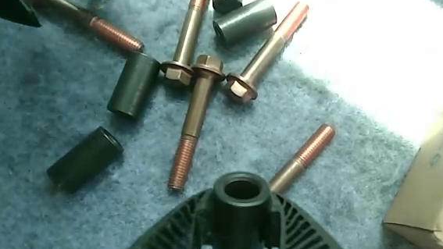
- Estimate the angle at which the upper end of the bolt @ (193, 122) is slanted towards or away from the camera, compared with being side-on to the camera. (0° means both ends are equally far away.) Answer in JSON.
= {"direction": "away", "degrees": 8}
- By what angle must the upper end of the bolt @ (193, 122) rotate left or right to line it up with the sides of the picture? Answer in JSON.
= {"turn": "left", "degrees": 16}
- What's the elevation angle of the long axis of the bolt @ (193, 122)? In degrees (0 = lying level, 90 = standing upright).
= 4°.
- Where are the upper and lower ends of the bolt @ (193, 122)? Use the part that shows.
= (212, 56) and (173, 189)
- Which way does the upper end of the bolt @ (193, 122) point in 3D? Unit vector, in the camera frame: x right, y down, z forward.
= (0.27, -0.95, 0.15)
